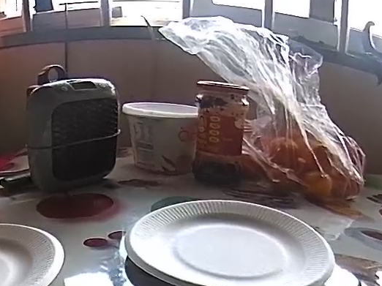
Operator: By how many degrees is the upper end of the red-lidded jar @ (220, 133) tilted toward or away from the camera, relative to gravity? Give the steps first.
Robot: Ends: upper (223, 82); lower (216, 184)
Axis, lower to upper (right, down, forward): (0.07, -0.98, -0.20)
Up: (0.06, -0.98, -0.21)
Result: 0°
